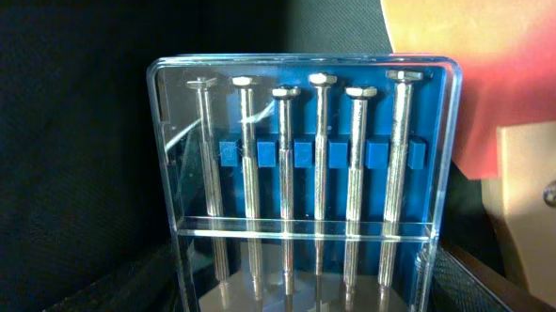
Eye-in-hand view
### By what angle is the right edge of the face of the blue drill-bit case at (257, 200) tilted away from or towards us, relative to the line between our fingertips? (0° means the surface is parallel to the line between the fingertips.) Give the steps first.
Normal (right, down, forward): [-0.11, 0.31, -0.95]
Line between the fingertips: [1.00, 0.01, -0.07]
Result: 2° towards us

